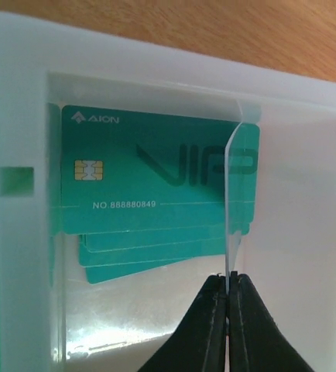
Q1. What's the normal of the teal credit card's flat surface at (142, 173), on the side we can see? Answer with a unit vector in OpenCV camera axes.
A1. (0.27, 0.13, -0.96)

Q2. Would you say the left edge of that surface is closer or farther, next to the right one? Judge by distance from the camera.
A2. Closer

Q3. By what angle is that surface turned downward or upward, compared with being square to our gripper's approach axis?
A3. Up by 18°

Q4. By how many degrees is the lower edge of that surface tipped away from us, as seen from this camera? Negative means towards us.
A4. 5

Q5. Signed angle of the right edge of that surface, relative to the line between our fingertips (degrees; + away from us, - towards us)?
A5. 27

